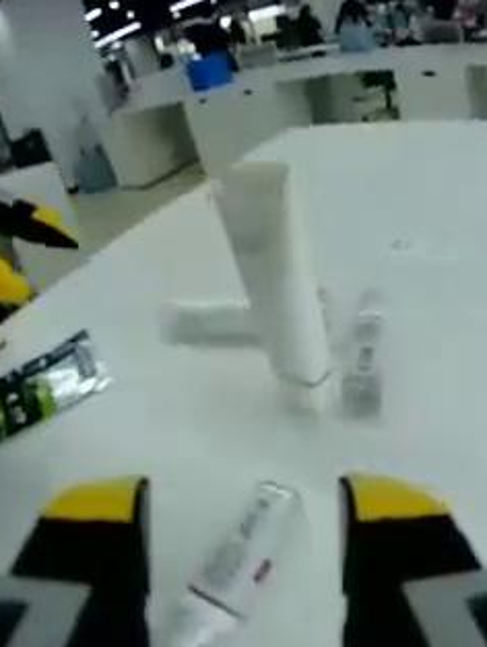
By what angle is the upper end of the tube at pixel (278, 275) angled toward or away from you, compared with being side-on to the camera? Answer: Toward by 32°.
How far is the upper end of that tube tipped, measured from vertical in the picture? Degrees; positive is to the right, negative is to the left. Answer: -13
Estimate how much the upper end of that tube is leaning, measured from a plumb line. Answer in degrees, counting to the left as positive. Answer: -2
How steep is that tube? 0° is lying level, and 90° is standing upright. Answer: 88°.
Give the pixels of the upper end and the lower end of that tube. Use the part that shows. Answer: (250, 159) and (304, 391)
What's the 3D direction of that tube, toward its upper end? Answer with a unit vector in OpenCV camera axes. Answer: [-0.24, -0.79, -0.56]
